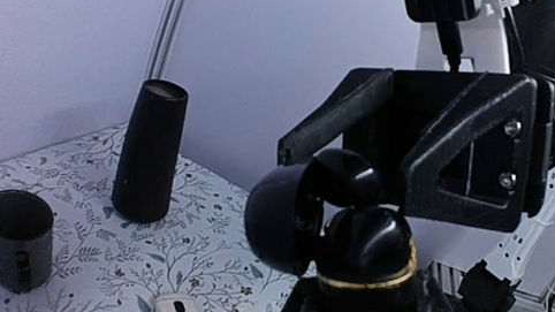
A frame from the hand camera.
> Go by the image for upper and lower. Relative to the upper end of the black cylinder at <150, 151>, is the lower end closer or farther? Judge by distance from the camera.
farther
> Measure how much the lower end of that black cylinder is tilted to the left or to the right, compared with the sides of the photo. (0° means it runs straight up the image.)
15 degrees to the left
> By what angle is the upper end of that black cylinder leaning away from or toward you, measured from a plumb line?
3 degrees away from me
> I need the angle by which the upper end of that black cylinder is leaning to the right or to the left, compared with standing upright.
2 degrees to the right
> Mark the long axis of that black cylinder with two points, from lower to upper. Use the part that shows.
<134, 222> and <170, 82>
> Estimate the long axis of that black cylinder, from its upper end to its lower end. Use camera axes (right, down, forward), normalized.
(-0.35, 0.87, 0.34)
